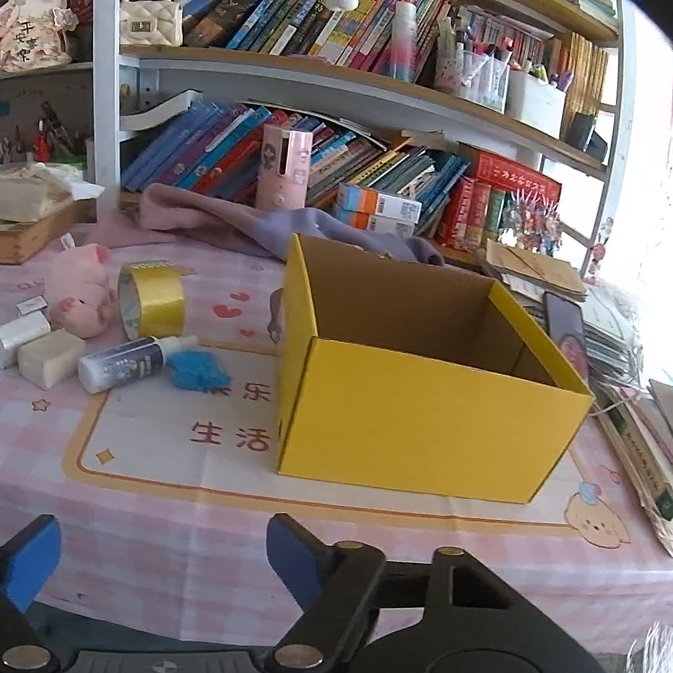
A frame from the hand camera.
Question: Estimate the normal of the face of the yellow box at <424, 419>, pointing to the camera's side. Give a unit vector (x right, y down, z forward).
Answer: [0.13, 0.51, -0.85]

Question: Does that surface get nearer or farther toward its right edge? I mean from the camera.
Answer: farther

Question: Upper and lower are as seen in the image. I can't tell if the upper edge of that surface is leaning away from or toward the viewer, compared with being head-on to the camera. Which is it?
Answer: toward

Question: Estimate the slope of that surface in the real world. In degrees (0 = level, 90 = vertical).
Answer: 90°

